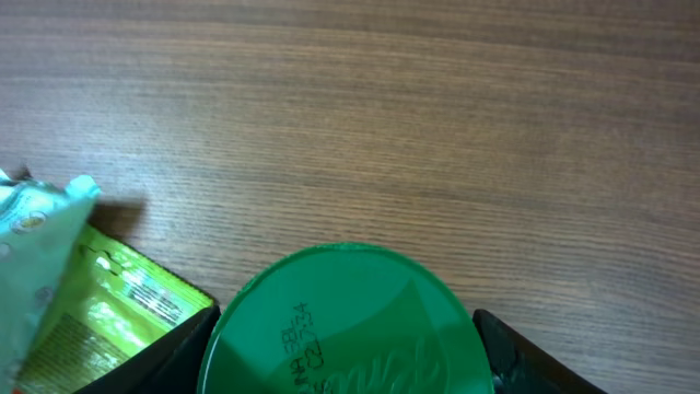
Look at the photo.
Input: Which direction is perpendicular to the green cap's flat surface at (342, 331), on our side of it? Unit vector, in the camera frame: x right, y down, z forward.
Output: [0.04, -0.22, -0.97]
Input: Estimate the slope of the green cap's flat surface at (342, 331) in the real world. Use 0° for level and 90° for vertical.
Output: 3 degrees
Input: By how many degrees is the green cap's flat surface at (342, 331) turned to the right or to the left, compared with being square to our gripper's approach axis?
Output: 2 degrees to the right
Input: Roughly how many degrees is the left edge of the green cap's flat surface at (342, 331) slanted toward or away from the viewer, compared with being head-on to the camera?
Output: 1 degree toward the viewer
